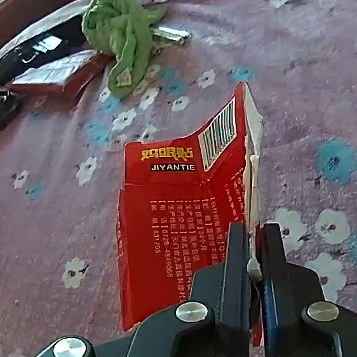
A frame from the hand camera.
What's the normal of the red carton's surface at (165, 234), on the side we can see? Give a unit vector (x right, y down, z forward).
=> (-0.12, -0.52, -0.85)
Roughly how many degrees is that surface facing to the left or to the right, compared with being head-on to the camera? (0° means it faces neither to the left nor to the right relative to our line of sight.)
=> 10 degrees left.
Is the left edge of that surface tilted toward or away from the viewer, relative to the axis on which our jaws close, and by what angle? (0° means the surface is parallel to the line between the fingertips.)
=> 1 degree toward.
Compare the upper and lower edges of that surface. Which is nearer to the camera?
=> Lower.
